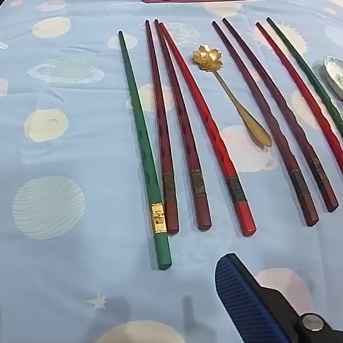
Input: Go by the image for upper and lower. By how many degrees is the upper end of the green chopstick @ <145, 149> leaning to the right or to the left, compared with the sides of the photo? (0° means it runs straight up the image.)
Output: left by 11°
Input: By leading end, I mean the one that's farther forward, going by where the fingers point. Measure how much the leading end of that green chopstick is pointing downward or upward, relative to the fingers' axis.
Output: up by 39°
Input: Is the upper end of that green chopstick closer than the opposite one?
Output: no
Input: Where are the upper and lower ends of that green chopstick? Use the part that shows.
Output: <119, 31> and <165, 269>
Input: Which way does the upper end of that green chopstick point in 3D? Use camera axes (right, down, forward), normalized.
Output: x=-0.19, y=-0.82, z=0.54
